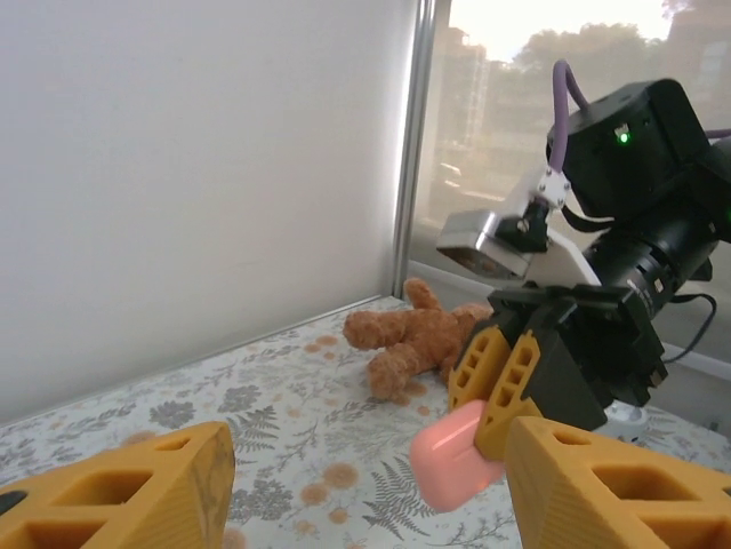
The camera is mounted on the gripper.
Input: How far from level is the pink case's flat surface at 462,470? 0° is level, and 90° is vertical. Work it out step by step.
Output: Normal (right, down, forward): x=0.42, y=-0.07, z=-0.90
Up: x=0.07, y=-0.94, z=-0.34
Result: 66 degrees.
